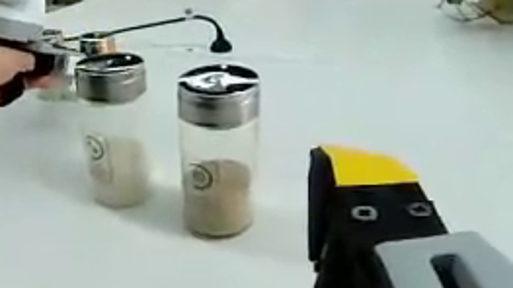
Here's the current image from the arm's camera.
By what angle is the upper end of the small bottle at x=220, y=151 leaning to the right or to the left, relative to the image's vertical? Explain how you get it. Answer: Ends: upper x=219, y=64; lower x=217, y=236
Result: 1 degree to the right
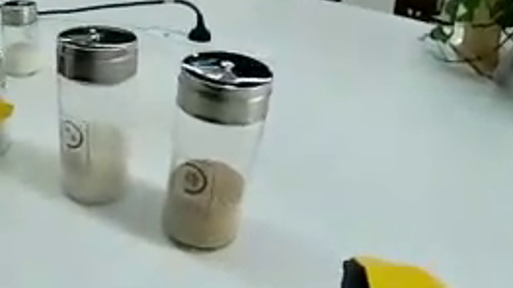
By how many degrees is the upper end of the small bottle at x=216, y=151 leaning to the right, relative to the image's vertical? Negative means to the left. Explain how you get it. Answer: Ends: upper x=235, y=53; lower x=192, y=247
Result: 13
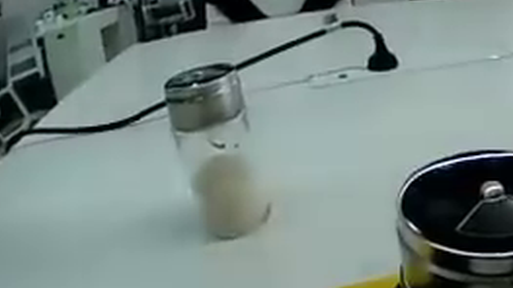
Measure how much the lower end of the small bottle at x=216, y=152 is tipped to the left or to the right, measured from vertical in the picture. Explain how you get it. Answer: Ends: lower x=244, y=234; upper x=196, y=67
Result: 16 degrees to the right
